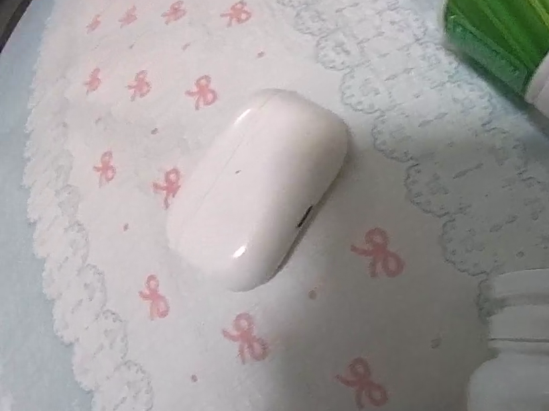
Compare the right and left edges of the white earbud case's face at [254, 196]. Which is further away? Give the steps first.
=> Normal (right, down, forward): x=-0.36, y=-0.31, z=-0.88
Result: left
